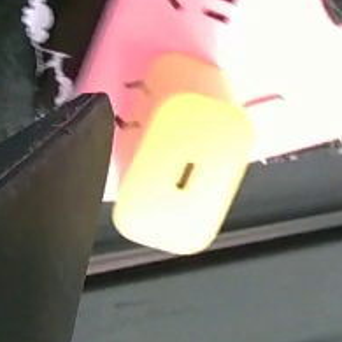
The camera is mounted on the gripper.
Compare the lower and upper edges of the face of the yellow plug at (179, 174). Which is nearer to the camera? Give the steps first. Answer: Normal (right, down, forward): x=0.03, y=0.27, z=-0.96
Result: the upper edge
